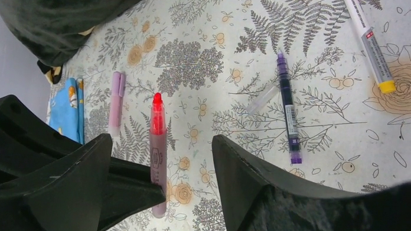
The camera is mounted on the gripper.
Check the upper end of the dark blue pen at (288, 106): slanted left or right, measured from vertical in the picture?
Left

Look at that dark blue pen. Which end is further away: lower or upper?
Upper

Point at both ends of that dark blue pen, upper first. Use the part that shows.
(279, 49) and (296, 163)

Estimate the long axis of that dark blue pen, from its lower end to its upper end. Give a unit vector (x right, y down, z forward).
(-0.06, -0.97, 0.22)

